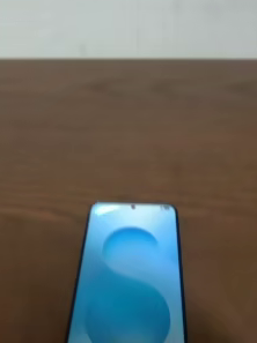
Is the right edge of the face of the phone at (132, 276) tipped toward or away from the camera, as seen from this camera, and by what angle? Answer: 0°
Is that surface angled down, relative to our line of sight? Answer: no
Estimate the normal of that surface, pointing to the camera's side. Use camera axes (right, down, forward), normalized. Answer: x=-0.01, y=-0.76, z=-0.65
